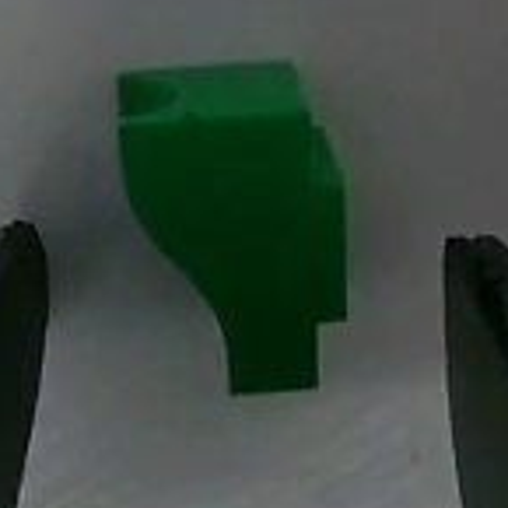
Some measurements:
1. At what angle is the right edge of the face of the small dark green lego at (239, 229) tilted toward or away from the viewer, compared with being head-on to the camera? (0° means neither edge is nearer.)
Away by 3 degrees
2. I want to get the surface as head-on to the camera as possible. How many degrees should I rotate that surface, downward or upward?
Turn it up by 27 degrees
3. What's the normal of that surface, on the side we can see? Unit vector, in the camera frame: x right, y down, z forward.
(0.06, 0.46, -0.88)
